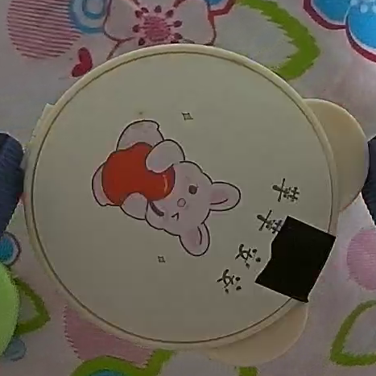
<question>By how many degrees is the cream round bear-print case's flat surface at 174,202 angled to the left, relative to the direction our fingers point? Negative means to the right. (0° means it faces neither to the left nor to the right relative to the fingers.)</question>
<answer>3</answer>
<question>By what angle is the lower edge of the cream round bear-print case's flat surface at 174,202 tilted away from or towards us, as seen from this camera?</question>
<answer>Away by 4°.</answer>
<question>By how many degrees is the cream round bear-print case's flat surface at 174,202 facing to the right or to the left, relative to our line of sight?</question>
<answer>Left by 4°.</answer>
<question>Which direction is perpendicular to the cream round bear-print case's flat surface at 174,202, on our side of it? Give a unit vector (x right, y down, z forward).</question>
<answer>x=-0.05, y=0.04, z=-1.00</answer>
